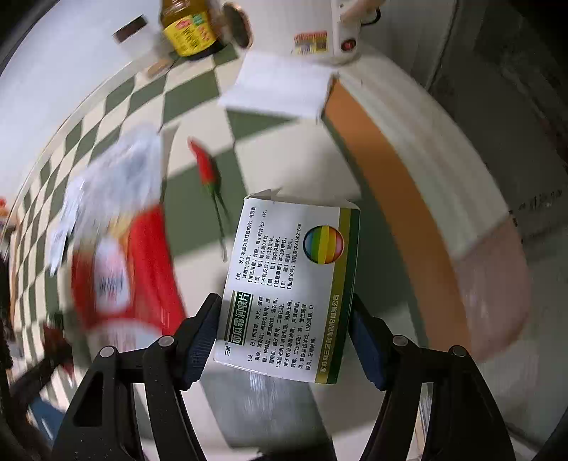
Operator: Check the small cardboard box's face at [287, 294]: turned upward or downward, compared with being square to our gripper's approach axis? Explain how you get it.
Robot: Normal (right, down, forward): (-0.12, -0.35, -0.93)
Fingers: (-0.01, -0.21, 0.98)
Result: up
